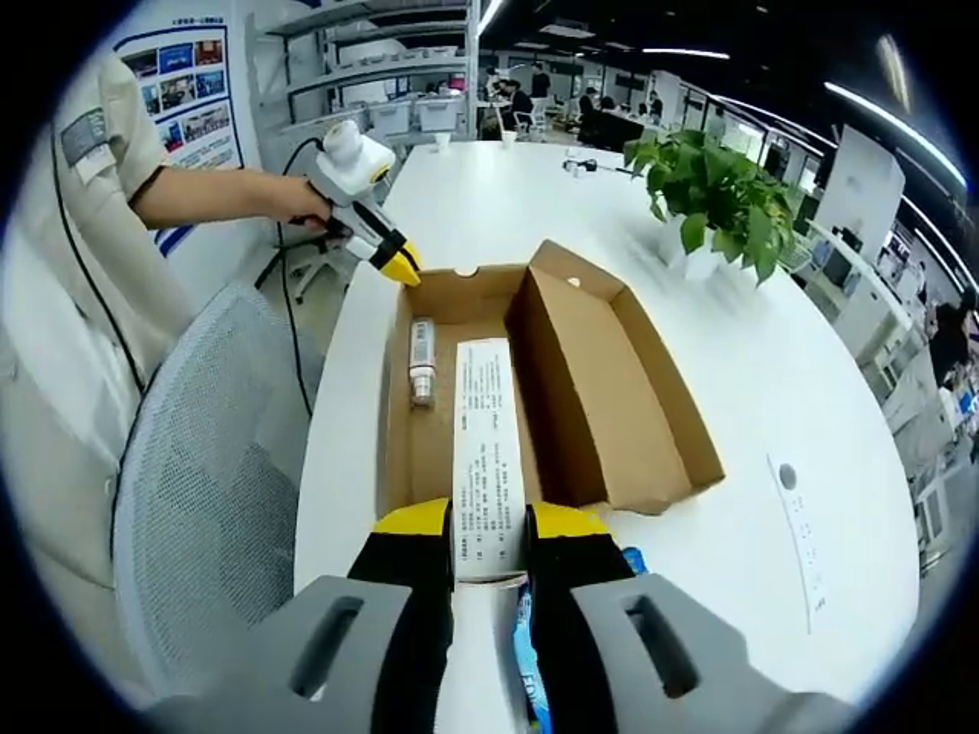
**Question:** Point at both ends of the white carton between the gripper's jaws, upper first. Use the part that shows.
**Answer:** (489,338) and (486,584)

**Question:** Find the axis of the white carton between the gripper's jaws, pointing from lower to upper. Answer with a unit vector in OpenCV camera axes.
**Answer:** [0.01, -0.81, 0.58]

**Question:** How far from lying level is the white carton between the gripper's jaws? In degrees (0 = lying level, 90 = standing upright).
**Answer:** 4°.

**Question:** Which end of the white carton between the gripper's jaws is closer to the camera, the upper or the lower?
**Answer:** The lower end.

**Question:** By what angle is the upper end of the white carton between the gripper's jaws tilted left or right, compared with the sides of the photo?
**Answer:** Right by 1°.

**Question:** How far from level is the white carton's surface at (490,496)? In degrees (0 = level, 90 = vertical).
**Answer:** 5°.

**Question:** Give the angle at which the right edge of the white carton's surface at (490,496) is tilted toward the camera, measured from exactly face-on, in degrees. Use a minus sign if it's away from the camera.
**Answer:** 0

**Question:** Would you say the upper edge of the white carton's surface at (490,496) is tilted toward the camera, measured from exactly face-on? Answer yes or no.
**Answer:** No.

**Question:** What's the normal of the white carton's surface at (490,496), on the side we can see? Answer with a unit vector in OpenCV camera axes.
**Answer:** [0.00, -0.57, -0.82]

